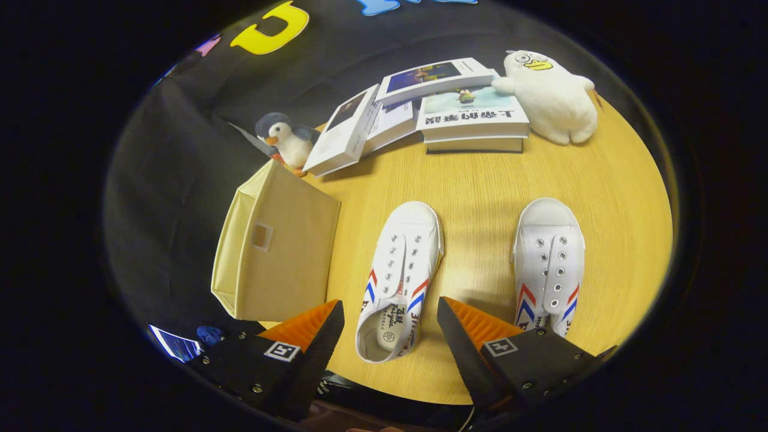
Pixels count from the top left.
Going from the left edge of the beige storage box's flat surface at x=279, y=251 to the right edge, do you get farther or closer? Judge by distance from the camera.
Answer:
Farther.
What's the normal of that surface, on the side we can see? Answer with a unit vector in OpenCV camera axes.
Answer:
x=0.89, y=-0.13, z=-0.45
